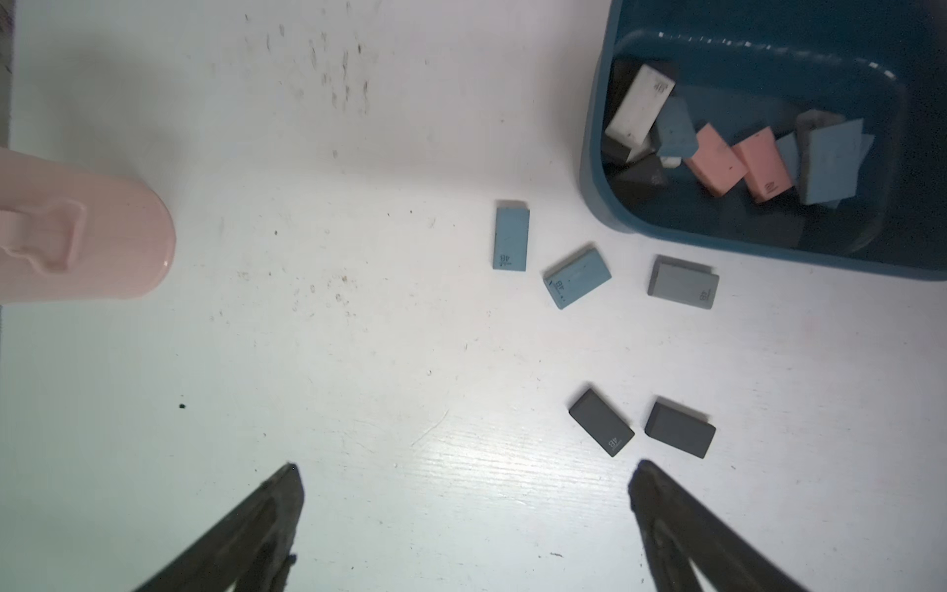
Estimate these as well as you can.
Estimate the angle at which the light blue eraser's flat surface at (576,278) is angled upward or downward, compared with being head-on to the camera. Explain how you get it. Normal (right, down, forward): (-0.02, 0.06, -1.00)
Result: 1 degree down
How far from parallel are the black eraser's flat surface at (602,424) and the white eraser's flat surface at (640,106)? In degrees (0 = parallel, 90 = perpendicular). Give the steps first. Normal (right, down, forward): (-0.05, 0.02, -1.00)
Other normal: (-0.02, 0.03, -1.00)
Result: 2 degrees
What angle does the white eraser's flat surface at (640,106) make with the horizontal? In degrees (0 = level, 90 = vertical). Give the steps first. Normal (right, down, forward): (-0.02, 0.03, -1.00)
Up: (-0.03, 0.05, -1.00)
Result: 1 degree
